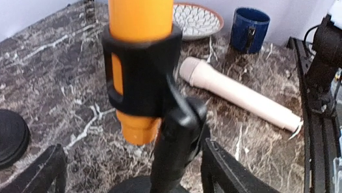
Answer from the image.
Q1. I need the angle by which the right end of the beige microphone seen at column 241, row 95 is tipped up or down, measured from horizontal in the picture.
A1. 29° down

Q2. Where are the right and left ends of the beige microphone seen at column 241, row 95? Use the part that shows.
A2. column 299, row 127 and column 182, row 63

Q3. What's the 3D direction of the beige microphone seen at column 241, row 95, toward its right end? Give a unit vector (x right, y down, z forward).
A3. (0.81, 0.51, -0.28)

